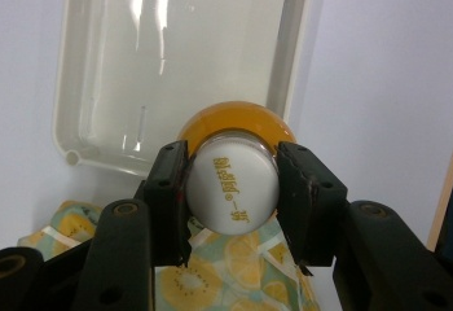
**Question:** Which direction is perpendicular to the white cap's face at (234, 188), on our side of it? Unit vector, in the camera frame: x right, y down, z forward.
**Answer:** [0.01, 0.19, -0.98]

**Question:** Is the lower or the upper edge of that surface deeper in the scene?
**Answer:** Lower.

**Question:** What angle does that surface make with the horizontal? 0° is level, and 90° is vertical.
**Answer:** 5°.

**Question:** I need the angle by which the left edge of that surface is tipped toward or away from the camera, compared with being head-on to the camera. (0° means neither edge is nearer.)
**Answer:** Toward by 2°.

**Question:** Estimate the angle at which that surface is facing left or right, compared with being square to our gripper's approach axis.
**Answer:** Left by 3°.

